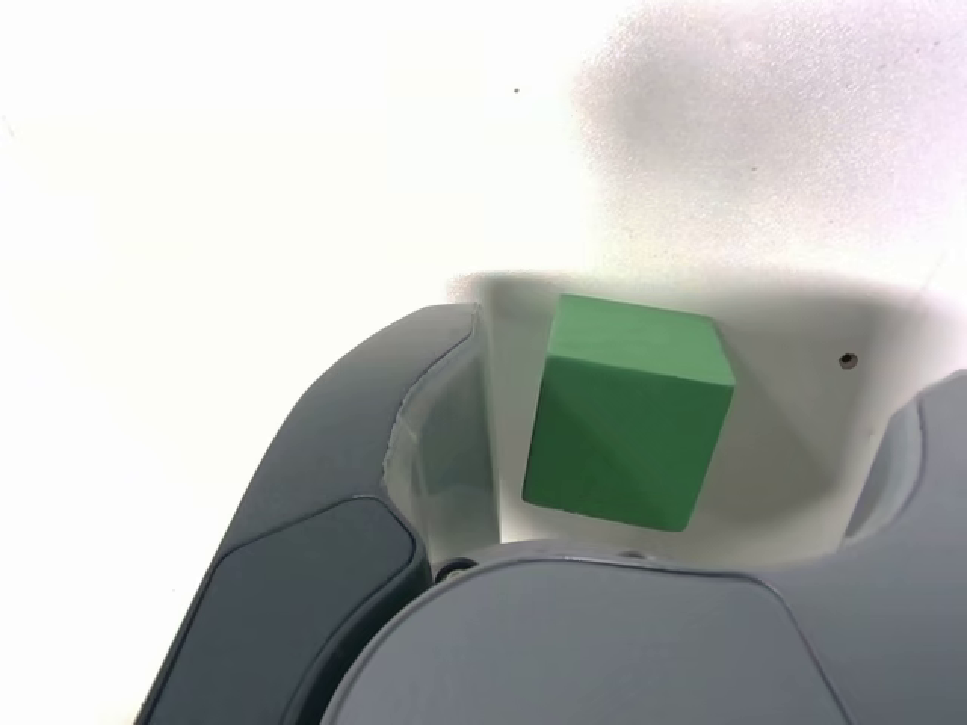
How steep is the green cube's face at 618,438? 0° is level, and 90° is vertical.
7°.
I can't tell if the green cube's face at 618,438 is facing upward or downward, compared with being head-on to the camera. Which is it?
Downward.
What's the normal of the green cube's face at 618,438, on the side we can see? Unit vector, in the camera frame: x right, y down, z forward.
(-0.13, 0.32, -0.94)
